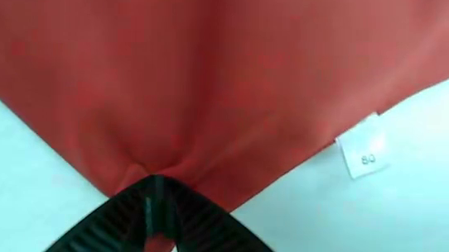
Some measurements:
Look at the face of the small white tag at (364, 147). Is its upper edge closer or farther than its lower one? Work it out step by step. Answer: Normal (right, down, forward): [0.11, 0.32, -0.94]
Result: Closer
